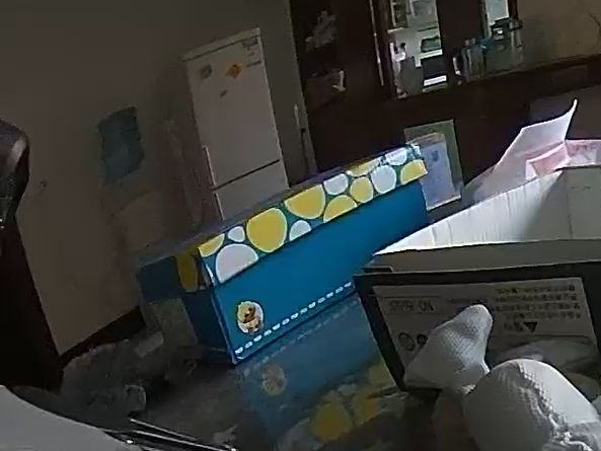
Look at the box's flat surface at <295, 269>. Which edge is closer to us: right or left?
left
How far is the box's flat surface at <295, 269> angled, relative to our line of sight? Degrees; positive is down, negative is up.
7
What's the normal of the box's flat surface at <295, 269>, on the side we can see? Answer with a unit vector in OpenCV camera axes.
(0.52, 0.07, -0.85)
